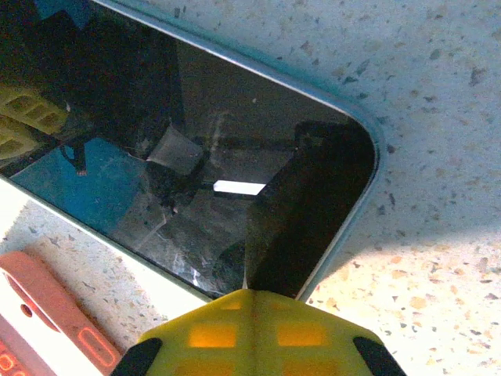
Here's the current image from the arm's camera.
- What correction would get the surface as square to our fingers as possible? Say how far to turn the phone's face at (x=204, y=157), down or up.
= Turn it down by 8°.
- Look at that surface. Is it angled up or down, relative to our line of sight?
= Down.
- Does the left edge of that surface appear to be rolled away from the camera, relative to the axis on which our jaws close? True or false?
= True.
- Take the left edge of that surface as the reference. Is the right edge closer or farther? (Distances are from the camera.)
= Closer.
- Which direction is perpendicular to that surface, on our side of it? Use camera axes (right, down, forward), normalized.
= x=-0.36, y=0.30, z=-0.88
